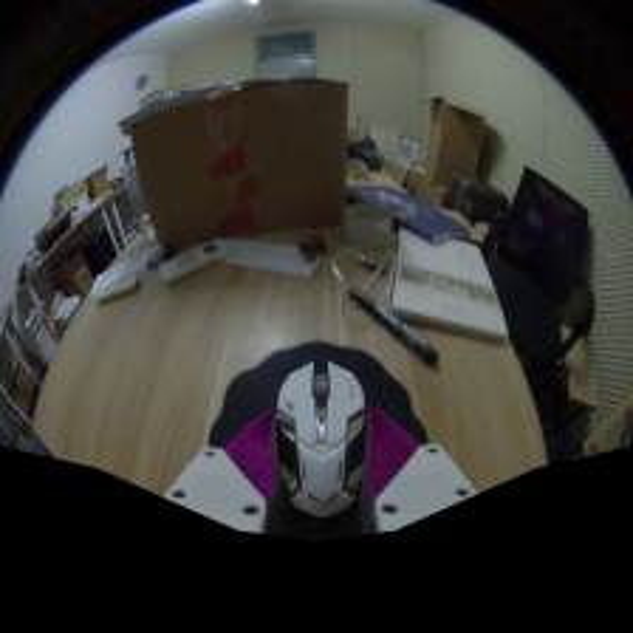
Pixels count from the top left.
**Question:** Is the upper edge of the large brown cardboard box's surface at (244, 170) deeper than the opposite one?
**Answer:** No.

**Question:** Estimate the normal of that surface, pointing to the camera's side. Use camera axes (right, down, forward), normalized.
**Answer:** (0.12, 0.72, -0.68)

